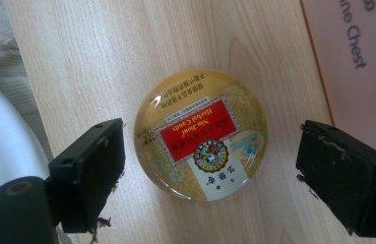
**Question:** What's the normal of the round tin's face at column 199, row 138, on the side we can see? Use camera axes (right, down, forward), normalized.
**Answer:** [0.03, 0.06, -1.00]

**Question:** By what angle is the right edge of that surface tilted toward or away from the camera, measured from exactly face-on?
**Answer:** away from the camera by 5°

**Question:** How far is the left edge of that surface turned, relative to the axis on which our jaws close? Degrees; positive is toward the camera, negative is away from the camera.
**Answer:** 2

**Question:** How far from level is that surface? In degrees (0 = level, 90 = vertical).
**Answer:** 0°

